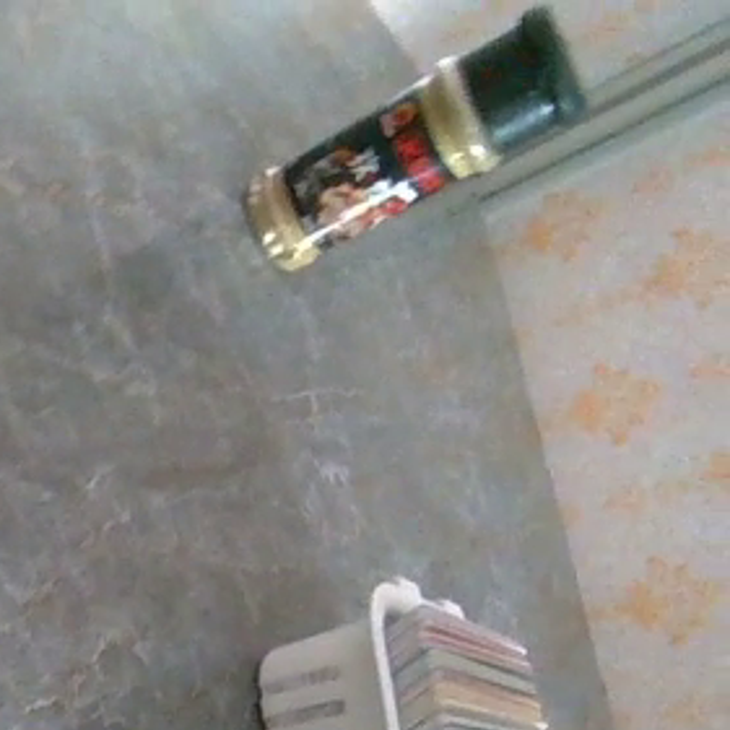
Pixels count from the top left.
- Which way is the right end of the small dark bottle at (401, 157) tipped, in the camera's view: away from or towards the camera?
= towards
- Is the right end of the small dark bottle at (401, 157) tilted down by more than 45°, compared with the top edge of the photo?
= no
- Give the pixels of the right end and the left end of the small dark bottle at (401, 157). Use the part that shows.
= (571, 62) and (257, 237)
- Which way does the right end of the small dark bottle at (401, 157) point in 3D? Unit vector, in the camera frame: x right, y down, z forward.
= [0.89, -0.37, -0.26]
